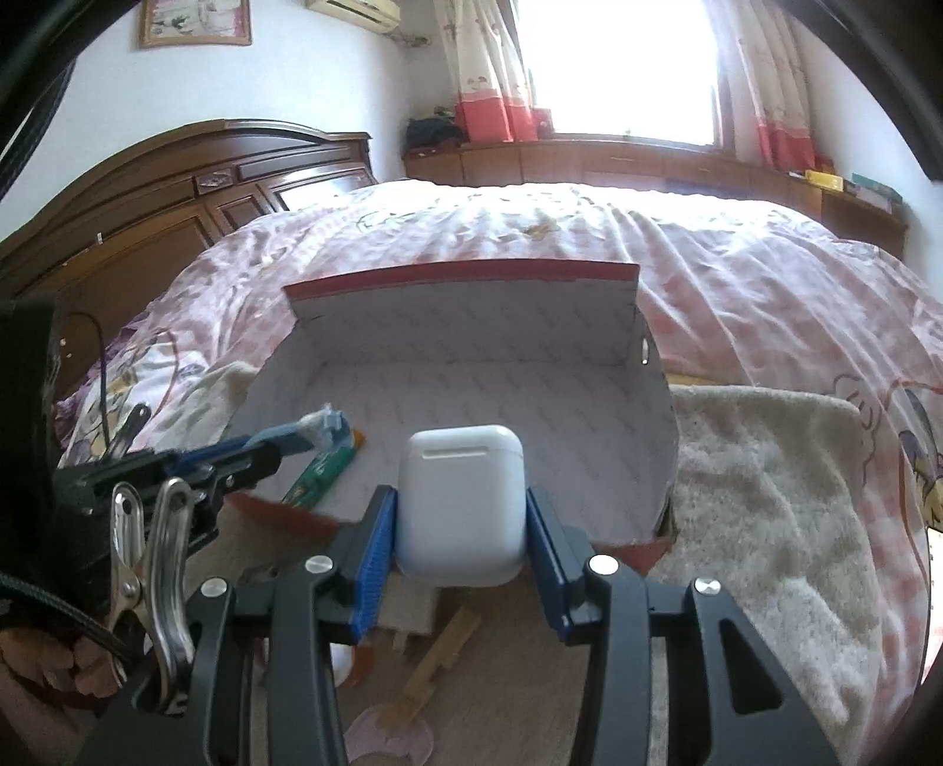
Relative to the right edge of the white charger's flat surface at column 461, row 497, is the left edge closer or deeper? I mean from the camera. deeper
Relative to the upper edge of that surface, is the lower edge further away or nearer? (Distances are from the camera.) nearer
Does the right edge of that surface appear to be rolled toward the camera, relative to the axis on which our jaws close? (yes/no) yes
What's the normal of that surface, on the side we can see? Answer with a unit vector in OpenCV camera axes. x=-0.18, y=-0.60, z=-0.78
